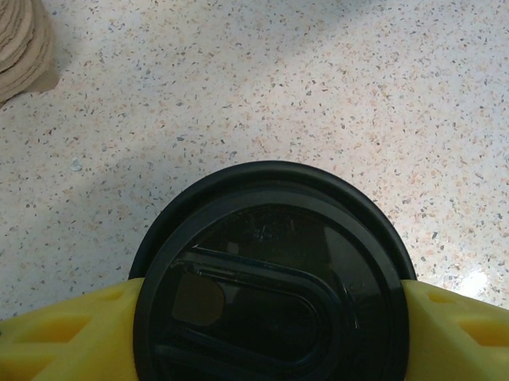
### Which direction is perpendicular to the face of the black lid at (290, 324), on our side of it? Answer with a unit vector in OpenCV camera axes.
[-0.05, -0.08, -1.00]

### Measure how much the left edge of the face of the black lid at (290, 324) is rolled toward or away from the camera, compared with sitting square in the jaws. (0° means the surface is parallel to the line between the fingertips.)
toward the camera by 1°

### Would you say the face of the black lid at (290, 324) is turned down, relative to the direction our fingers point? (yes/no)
no

